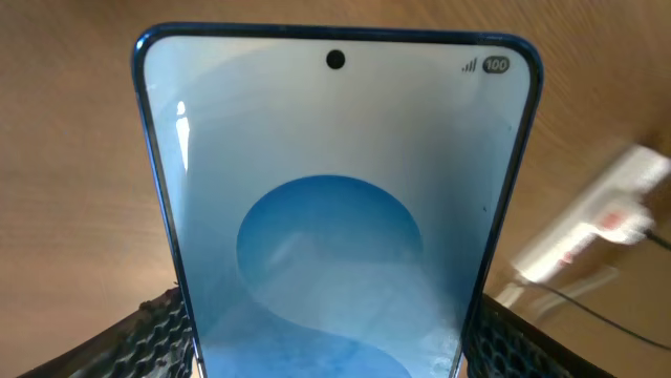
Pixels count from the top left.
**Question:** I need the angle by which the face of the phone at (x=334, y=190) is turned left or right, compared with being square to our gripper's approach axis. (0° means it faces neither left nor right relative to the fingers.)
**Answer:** Right by 2°

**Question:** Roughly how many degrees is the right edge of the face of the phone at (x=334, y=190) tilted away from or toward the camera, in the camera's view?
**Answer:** Away by 1°

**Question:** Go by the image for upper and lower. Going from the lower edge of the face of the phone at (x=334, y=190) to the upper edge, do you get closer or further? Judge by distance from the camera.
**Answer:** Closer

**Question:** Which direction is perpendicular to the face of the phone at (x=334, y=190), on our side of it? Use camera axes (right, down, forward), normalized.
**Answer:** [0.02, 0.40, -0.91]

